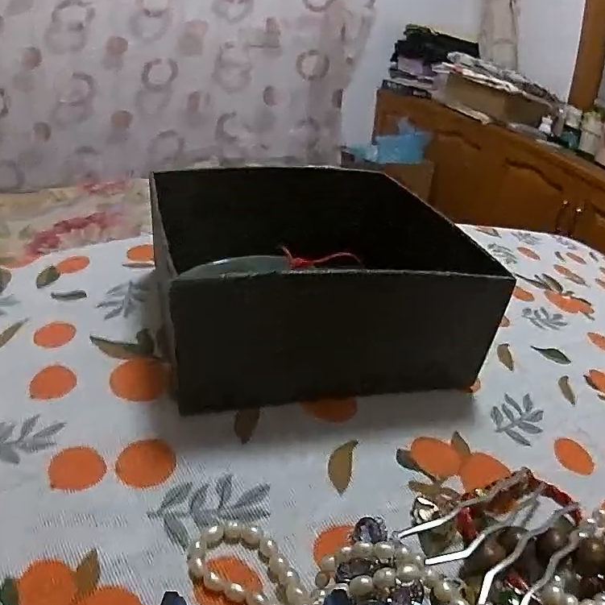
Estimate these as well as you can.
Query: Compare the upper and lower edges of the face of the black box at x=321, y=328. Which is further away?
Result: The lower edge
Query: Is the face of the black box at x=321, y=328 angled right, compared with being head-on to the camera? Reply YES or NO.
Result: YES
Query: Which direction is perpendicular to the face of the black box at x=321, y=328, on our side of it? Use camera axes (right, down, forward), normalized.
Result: [0.30, 0.53, -0.79]
